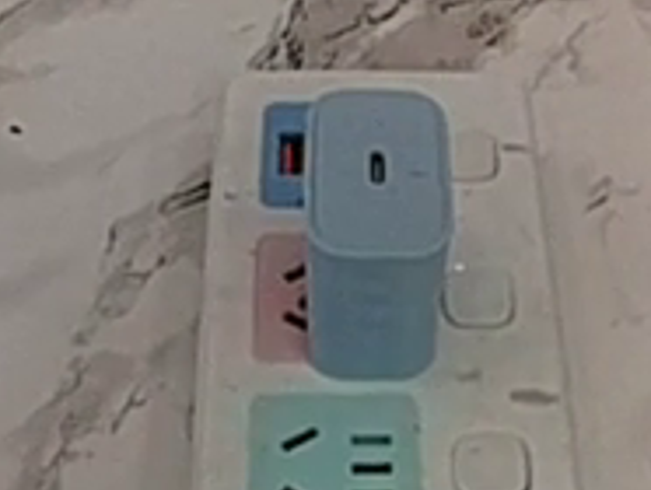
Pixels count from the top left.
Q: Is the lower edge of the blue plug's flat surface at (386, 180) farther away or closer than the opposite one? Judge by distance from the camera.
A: closer
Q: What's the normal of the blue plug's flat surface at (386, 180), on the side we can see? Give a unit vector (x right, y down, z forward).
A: (-0.01, -0.59, -0.81)
